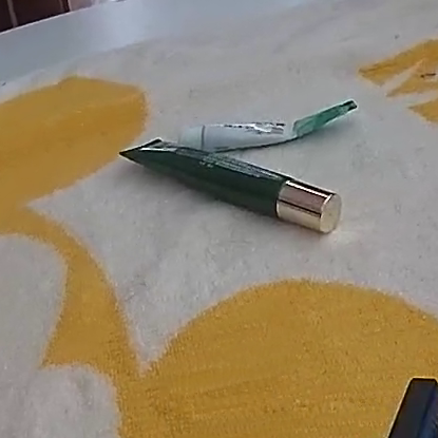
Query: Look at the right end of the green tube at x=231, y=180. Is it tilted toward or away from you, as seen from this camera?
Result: toward
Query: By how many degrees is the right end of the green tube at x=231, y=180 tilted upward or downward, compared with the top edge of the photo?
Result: 19° down
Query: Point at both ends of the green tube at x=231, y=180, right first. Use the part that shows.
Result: x=339, y=216 and x=124, y=143
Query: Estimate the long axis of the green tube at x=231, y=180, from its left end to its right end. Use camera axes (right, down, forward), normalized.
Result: [0.74, 0.27, -0.62]
